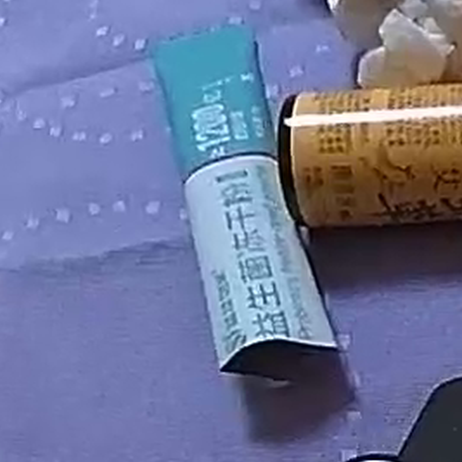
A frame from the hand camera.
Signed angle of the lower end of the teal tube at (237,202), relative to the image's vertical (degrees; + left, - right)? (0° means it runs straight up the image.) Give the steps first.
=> Ends: lower (282,373); upper (204,28)
Result: -13
